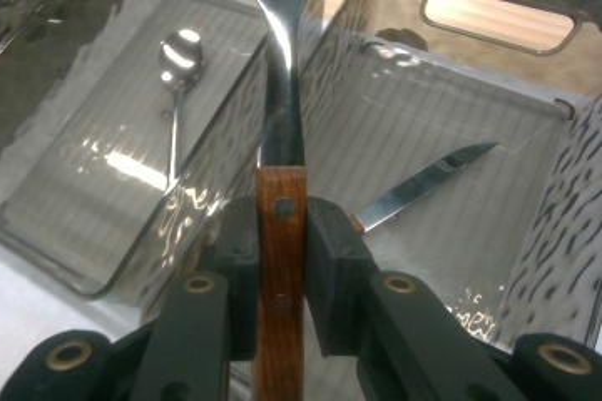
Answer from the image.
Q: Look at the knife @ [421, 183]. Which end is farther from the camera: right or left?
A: Right
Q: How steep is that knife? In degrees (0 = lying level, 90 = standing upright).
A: 0°
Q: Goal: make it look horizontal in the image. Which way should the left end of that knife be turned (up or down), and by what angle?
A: Turn it 32° up
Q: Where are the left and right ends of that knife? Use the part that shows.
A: [358, 222] and [493, 138]
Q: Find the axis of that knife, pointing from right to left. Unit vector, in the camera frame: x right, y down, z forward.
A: x=-0.83, y=0.51, z=-0.22
